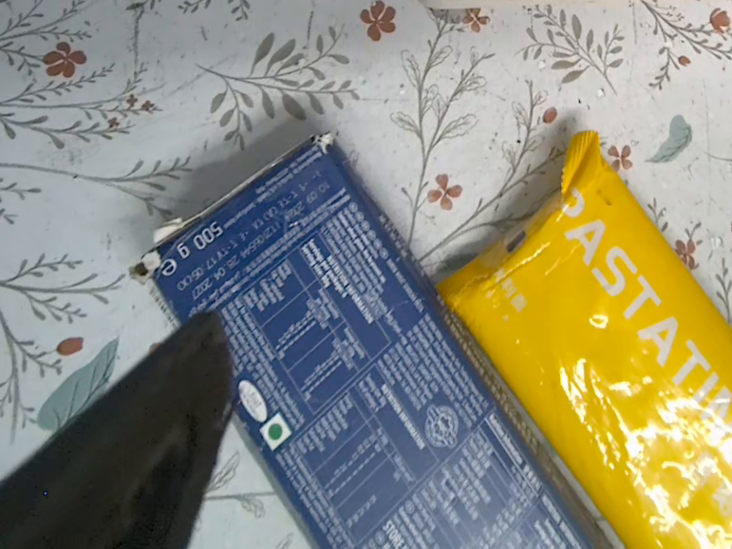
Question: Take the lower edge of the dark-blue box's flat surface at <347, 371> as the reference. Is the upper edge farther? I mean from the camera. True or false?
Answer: False.

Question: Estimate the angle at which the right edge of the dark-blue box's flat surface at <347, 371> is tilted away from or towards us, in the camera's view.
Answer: Towards by 4°.

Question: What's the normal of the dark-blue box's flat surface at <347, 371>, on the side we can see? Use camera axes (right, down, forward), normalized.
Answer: [-0.05, 0.08, -1.00]

